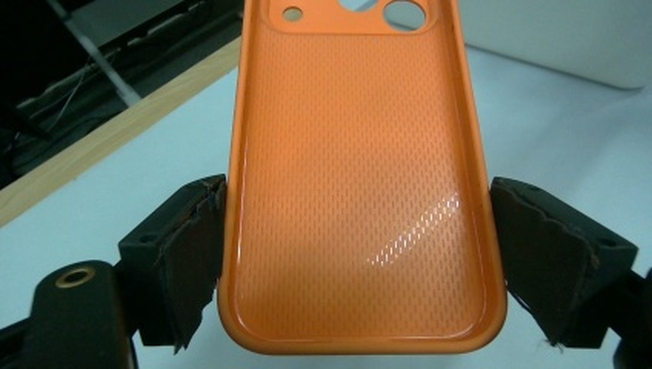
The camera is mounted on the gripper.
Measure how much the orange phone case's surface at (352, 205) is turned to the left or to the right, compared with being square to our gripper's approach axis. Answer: 2 deg left.
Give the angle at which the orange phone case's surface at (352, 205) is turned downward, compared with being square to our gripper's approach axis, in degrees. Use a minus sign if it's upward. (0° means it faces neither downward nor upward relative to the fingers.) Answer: -36
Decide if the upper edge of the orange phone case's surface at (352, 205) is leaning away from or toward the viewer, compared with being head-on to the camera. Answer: Away.
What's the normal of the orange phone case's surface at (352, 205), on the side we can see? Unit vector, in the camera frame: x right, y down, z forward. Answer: [-0.03, -0.31, -0.95]
